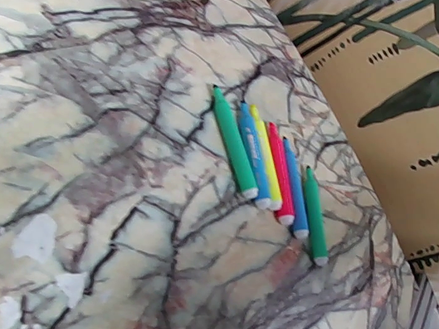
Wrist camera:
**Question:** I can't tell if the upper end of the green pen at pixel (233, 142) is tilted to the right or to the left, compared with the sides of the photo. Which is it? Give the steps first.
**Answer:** Ends: upper (214, 85); lower (252, 199)
Result: left

